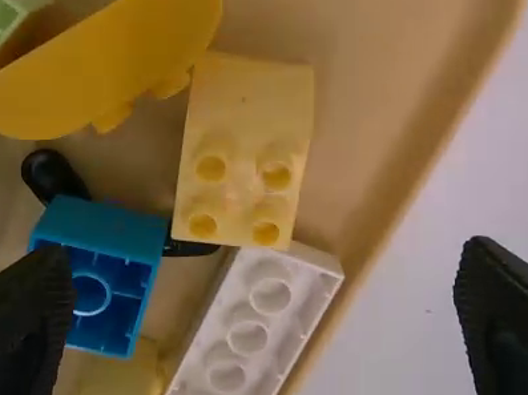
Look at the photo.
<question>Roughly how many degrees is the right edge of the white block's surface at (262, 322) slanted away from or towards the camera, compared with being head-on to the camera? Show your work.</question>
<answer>Normal (right, down, forward): [0.05, 0.48, -0.88]
Result: 4 degrees away</answer>
